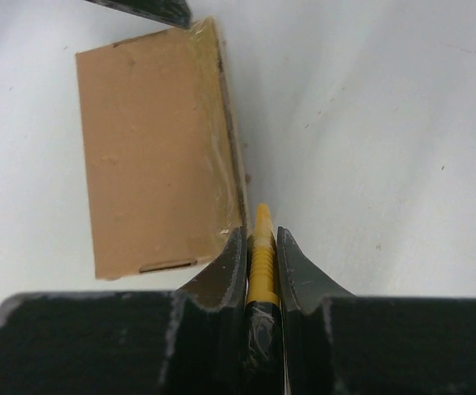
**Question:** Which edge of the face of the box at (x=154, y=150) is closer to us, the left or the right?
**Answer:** right

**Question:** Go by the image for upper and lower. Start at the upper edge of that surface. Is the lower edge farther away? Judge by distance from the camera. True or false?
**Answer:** false

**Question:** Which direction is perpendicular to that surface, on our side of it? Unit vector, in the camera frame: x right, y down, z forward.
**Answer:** [-0.21, -0.10, -0.97]

